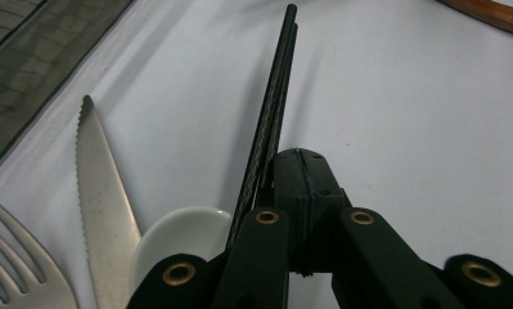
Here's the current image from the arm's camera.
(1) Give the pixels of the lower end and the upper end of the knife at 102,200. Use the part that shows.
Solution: 120,308 and 84,95
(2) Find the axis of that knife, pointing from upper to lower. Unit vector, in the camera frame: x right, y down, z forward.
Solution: (0.35, 0.86, -0.37)
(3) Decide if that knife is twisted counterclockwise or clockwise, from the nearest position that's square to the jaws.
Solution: Counterclockwise.
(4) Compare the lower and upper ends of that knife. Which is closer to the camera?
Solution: Lower.
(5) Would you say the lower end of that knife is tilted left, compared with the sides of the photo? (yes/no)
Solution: No.
